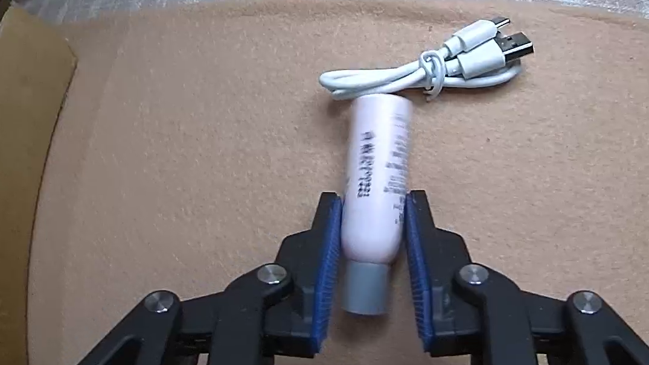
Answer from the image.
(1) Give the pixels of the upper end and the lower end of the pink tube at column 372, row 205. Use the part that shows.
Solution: column 380, row 93 and column 364, row 316
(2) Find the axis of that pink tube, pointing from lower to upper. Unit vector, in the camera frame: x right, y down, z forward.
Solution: x=0.10, y=-0.99, z=0.12
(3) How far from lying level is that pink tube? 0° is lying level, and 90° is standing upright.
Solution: 2 deg
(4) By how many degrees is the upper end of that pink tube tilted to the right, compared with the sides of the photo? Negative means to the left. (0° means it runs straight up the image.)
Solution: 4
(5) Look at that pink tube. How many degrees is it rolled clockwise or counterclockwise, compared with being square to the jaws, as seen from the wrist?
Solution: 5 deg CW
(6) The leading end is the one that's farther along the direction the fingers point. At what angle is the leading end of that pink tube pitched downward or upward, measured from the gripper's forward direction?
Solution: 56 deg up
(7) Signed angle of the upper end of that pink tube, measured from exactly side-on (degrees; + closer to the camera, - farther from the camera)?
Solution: -4
